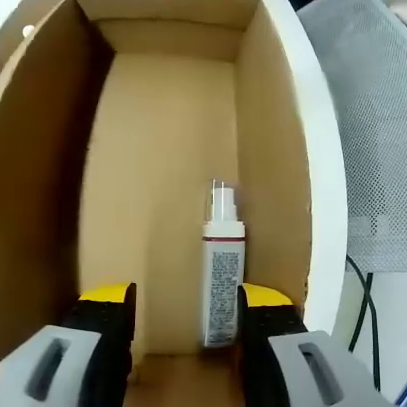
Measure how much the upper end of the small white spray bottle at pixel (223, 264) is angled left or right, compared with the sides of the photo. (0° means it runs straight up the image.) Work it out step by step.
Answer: Ends: upper (223, 179); lower (218, 347)
Result: 1 degree right
